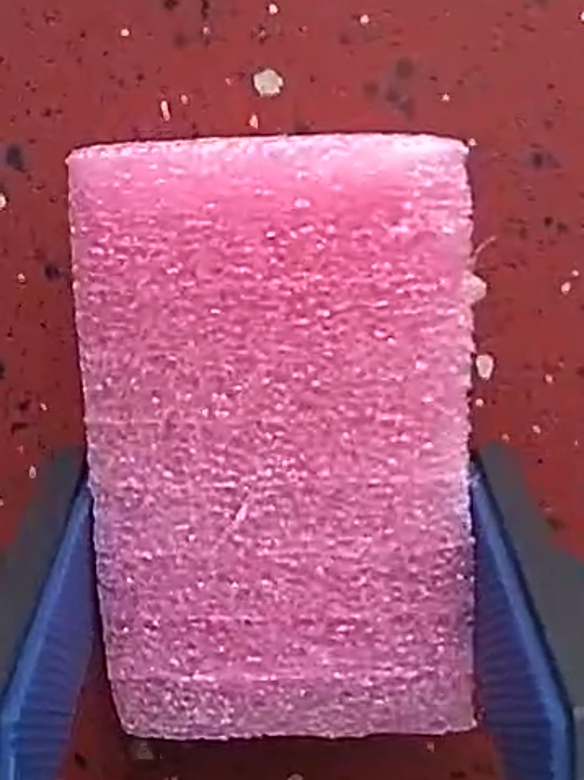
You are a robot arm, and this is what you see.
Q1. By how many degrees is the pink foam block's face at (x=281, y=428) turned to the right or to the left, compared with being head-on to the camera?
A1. Left by 3°

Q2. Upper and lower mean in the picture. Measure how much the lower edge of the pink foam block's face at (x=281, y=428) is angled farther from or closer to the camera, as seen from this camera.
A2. Farther by 9°

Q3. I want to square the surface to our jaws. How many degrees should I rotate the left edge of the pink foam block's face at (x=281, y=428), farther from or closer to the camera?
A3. Turn it closer to the camera by 3°

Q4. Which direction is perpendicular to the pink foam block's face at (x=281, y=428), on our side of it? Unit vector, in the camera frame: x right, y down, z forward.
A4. (-0.04, 0.11, -0.99)

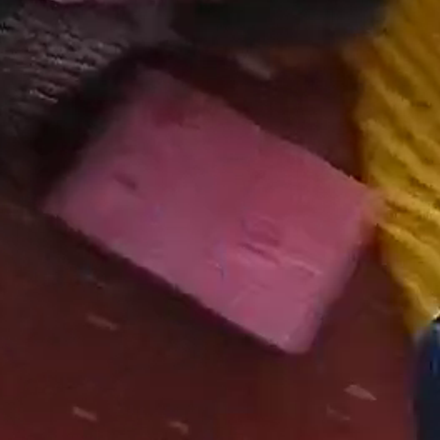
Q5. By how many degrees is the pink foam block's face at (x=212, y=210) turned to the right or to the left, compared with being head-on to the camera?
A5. 0°

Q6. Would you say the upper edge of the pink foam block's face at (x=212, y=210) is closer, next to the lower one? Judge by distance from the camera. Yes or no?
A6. No

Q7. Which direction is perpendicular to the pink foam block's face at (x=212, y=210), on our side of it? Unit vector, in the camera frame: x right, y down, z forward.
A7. (0.00, -0.14, -0.99)

